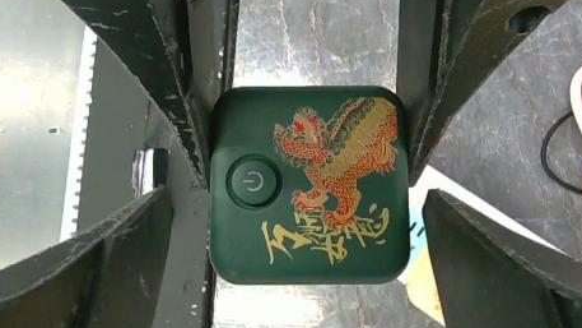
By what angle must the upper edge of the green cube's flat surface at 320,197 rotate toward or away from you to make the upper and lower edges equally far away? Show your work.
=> Normal (right, down, forward): [-0.03, -0.07, -1.00]
Result: 0°
